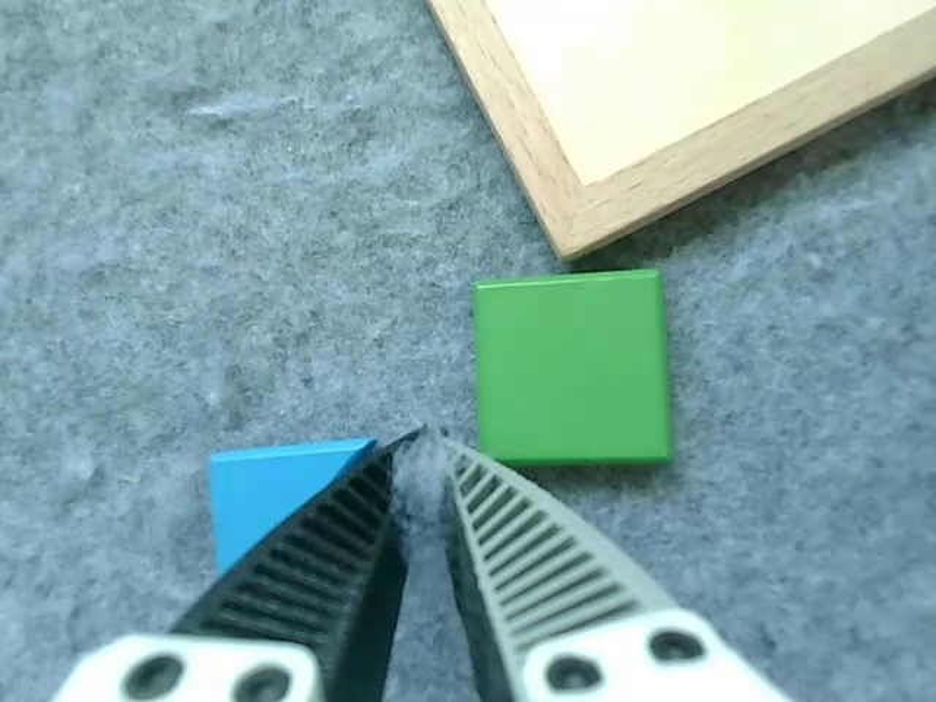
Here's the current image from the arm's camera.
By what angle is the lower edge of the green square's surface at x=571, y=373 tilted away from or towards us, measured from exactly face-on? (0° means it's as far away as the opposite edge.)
towards us by 2°

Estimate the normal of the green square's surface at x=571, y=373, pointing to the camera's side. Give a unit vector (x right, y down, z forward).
(-0.18, -0.07, -0.98)

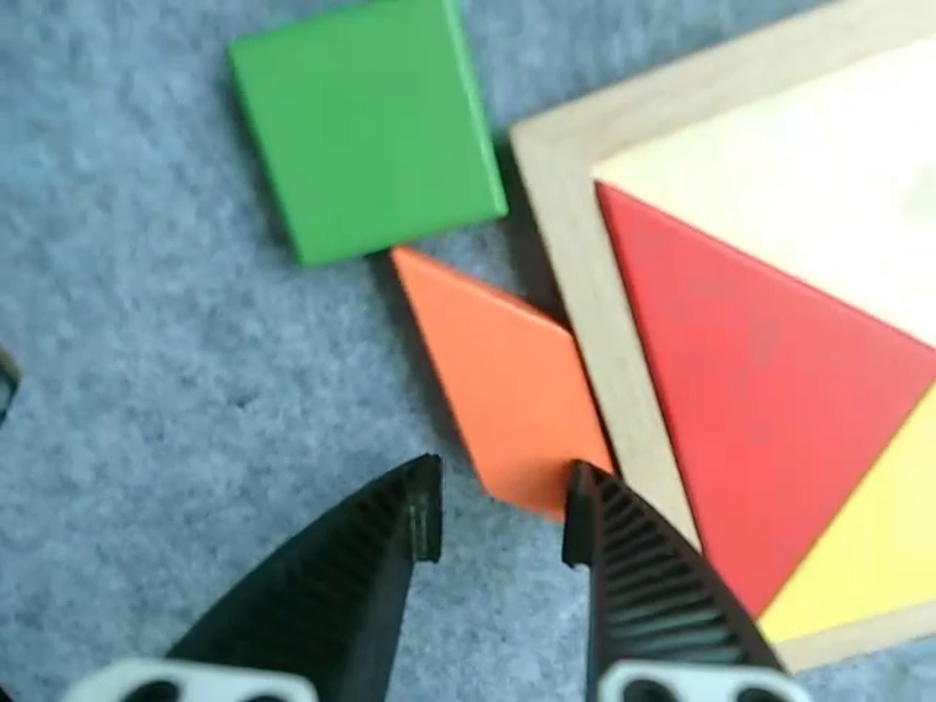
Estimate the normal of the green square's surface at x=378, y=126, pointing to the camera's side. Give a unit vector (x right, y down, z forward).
(-0.03, 0.35, -0.94)

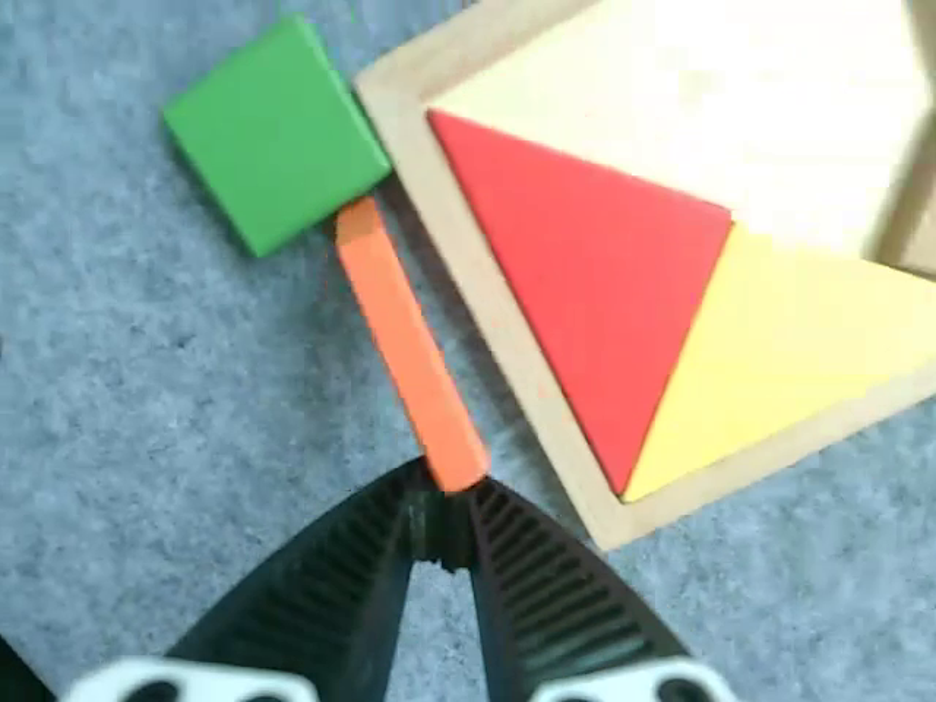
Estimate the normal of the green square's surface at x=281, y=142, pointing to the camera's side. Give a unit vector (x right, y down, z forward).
(0.01, 0.23, -0.97)

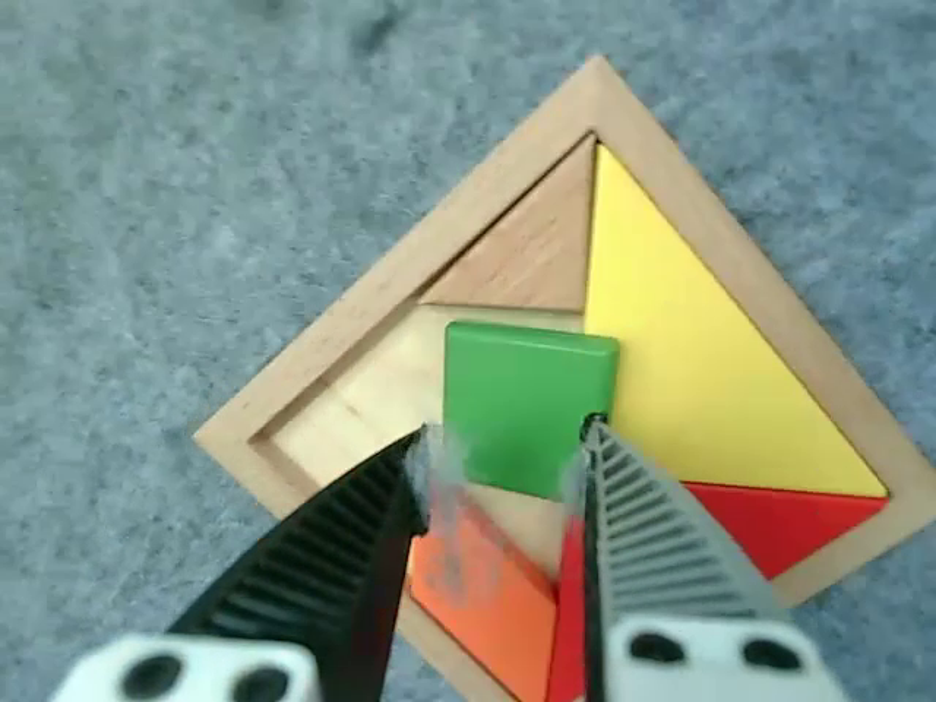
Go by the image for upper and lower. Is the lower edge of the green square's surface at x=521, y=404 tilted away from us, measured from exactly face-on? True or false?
true

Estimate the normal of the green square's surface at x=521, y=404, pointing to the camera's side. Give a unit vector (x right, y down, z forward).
(-0.27, 0.27, -0.93)

